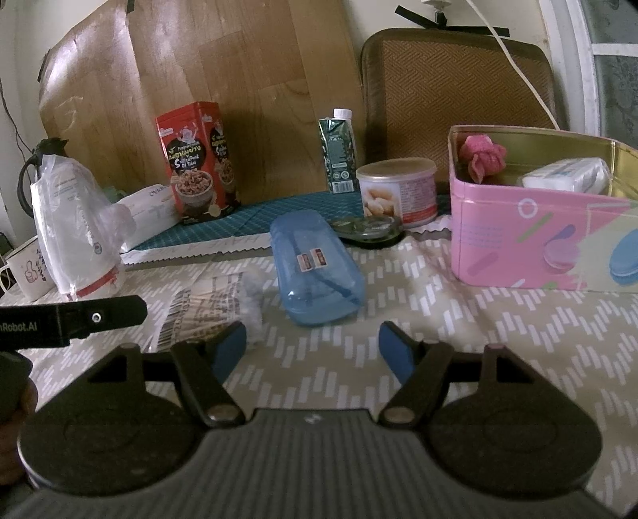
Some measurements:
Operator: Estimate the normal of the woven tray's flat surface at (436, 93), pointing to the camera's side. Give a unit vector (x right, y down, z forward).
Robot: x=-0.26, y=0.44, z=-0.86
